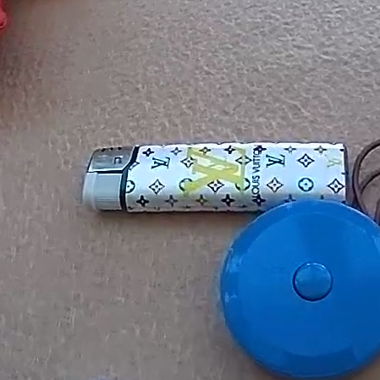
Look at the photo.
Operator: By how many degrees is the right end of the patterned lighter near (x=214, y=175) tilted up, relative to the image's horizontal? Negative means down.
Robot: 3
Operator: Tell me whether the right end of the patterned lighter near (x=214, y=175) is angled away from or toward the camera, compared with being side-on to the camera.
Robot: Toward
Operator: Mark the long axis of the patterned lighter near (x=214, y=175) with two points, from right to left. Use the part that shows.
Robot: (x=346, y=172) and (x=82, y=185)
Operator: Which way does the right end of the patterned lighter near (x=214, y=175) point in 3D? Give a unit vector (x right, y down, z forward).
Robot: x=0.97, y=-0.05, z=-0.23
